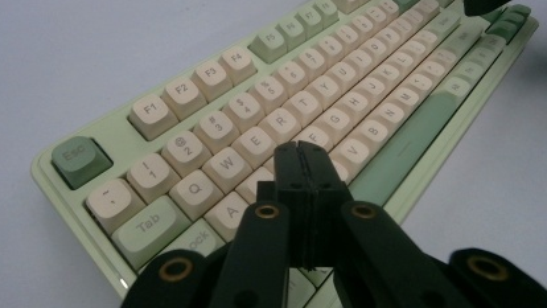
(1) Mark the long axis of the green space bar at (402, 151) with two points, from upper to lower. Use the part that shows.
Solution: (449, 94) and (361, 203)
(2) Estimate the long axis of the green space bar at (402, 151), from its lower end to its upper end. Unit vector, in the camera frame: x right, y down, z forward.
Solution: (0.67, -0.59, 0.45)
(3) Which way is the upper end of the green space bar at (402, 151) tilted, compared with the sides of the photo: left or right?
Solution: right
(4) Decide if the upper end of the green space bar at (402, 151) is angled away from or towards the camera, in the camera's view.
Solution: away
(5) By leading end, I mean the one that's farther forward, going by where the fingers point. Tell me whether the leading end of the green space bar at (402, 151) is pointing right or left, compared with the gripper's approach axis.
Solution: right
